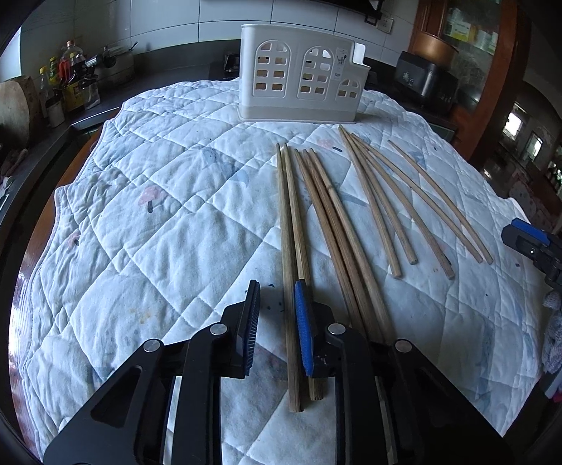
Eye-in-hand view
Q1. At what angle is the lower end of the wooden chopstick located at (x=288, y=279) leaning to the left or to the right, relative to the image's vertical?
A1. 3° right

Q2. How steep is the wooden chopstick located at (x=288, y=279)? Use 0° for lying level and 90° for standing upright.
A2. 1°

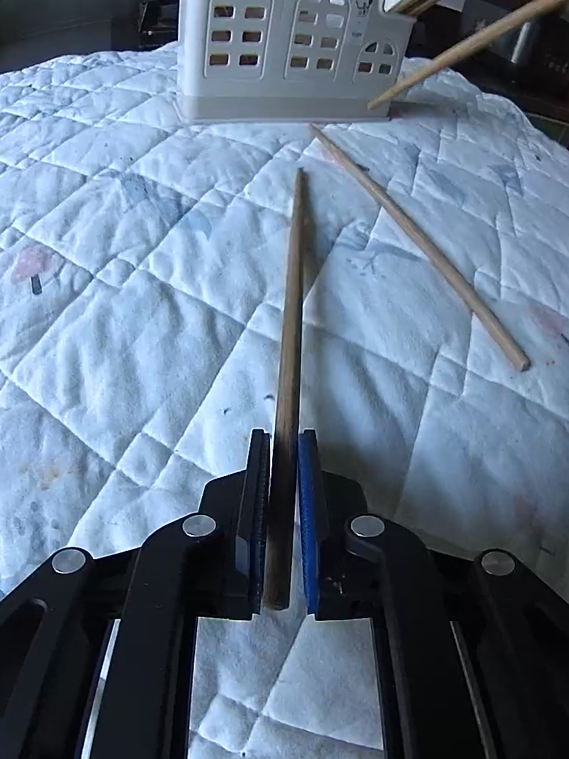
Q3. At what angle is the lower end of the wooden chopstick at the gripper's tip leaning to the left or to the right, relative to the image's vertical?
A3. 3° left

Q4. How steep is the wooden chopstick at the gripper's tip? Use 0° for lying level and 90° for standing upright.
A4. 5°

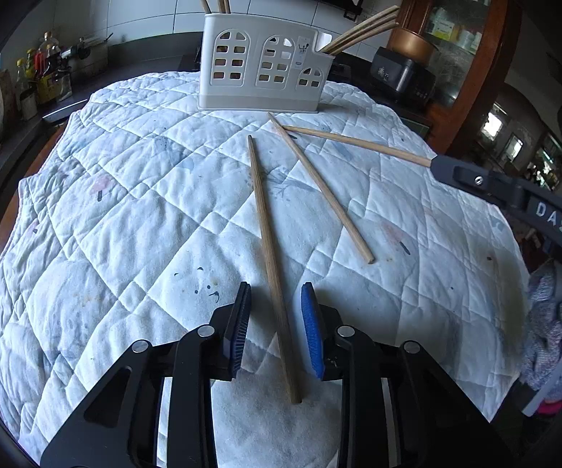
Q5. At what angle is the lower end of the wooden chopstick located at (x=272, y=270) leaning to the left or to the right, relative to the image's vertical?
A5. 10° right

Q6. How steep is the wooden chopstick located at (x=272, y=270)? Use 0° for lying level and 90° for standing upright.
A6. 1°

